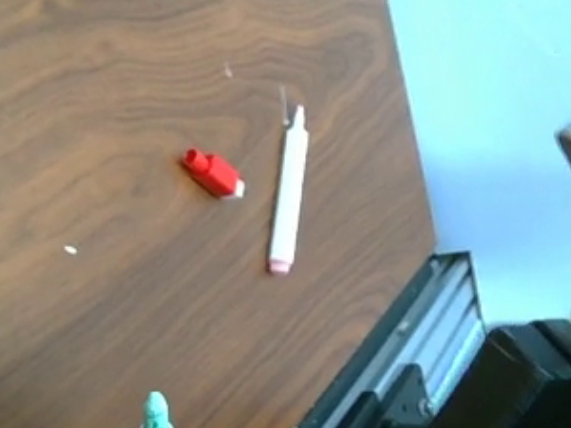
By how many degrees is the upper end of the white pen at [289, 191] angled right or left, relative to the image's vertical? 7 degrees right.
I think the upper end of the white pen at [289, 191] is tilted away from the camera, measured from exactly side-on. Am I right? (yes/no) Yes.
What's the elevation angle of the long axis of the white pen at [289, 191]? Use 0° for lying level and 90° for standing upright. 2 degrees.
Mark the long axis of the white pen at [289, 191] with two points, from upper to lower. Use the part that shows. [300, 106] and [279, 274]
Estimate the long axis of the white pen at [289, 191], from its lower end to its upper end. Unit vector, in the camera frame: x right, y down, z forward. [0.10, -0.86, 0.49]
